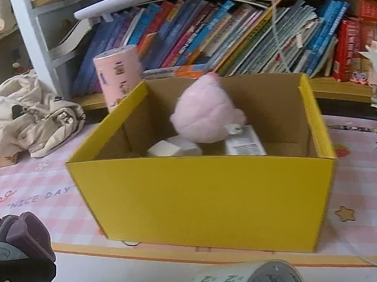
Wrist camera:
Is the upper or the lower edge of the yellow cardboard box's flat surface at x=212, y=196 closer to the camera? The upper edge.
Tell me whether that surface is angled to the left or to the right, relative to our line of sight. To the left.
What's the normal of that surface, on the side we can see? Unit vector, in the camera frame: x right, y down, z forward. (-0.22, 0.53, -0.82)
